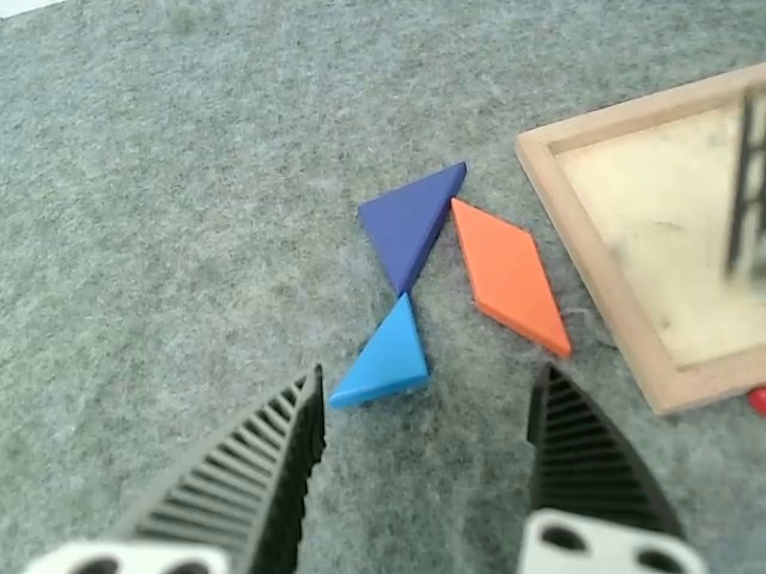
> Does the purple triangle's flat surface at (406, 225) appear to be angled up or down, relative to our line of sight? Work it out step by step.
Normal (right, down, forward): [-0.18, -0.49, -0.85]
Result: Up.
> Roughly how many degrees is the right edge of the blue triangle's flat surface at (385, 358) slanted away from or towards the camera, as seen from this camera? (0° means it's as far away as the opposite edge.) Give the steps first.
Normal (right, down, forward): [-0.23, -0.53, -0.82]
Result: 14 deg towards the camera.
